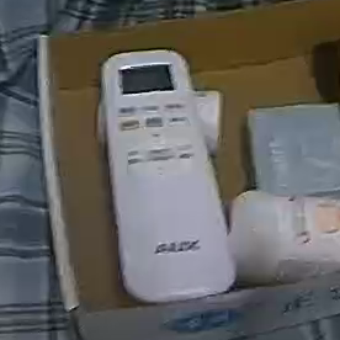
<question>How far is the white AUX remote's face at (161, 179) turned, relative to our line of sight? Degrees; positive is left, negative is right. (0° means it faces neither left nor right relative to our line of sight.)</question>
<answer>4</answer>
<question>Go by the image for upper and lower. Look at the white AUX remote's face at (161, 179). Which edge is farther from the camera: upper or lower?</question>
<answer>upper</answer>
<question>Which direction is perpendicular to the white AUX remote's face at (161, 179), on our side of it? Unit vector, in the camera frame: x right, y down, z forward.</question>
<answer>[-0.05, -0.65, -0.76]</answer>
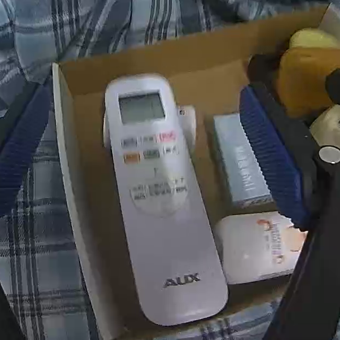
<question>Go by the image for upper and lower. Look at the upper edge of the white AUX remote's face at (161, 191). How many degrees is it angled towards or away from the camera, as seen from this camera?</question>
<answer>away by 16°</answer>
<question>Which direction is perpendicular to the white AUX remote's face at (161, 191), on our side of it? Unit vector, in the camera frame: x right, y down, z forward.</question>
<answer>[0.05, -0.34, -0.94]</answer>
